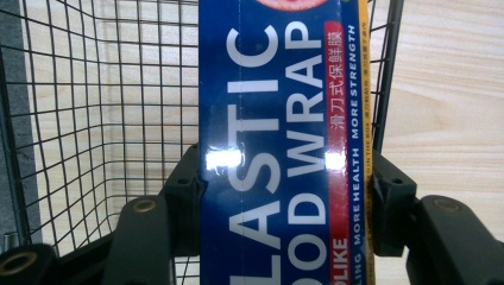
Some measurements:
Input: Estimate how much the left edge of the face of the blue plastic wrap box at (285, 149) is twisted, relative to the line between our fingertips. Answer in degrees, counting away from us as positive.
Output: 3
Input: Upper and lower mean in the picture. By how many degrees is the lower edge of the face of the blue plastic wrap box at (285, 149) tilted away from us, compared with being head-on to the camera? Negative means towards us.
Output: 3
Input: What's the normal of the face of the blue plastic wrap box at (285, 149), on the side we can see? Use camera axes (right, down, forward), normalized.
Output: [-0.05, 0.03, -1.00]
